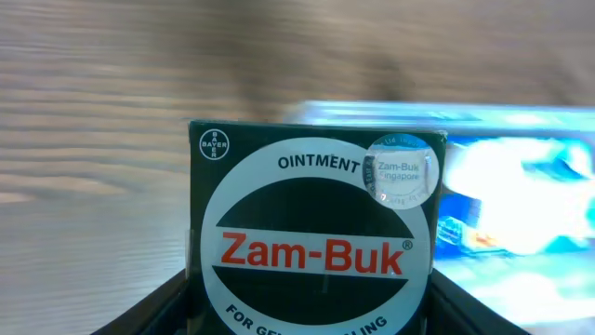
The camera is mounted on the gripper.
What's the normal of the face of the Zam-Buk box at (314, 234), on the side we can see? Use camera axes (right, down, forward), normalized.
(-0.07, 0.06, -1.00)
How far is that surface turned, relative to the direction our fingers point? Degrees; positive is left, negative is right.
4
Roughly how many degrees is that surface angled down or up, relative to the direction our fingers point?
up by 23°
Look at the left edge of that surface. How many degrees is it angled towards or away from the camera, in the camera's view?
away from the camera by 1°
